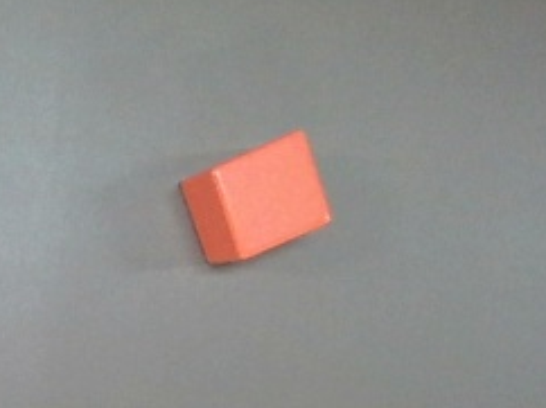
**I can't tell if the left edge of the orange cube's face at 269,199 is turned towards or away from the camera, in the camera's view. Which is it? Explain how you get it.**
Normal (right, down, forward): [0.41, -0.05, -0.91]
Result: Towards.

